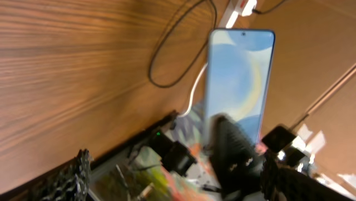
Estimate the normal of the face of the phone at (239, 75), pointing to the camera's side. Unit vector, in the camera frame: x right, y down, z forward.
(0.02, 0.30, -0.95)
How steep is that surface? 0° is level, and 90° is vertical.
62 deg.
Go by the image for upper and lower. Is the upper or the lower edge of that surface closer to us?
Upper.
